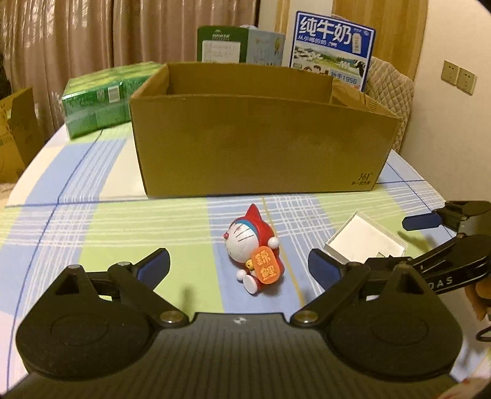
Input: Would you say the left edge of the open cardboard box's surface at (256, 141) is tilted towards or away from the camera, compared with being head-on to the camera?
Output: Towards
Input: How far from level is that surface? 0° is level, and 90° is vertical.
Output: 89°
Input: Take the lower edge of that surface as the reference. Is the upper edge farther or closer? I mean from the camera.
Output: Closer
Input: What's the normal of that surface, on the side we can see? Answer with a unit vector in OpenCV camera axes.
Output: [0.14, 0.69, -0.71]
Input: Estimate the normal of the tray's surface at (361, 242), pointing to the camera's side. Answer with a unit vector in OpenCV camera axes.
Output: [0.09, -0.76, -0.64]
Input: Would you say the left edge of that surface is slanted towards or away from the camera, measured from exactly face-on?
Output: Towards
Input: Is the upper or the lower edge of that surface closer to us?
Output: Lower
